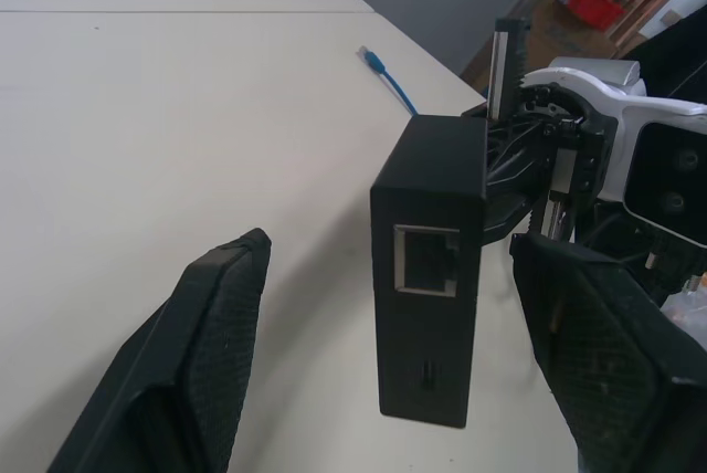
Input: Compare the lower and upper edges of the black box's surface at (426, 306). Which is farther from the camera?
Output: the lower edge
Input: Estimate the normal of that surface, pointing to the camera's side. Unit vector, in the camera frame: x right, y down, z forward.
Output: [-0.19, 0.45, -0.87]
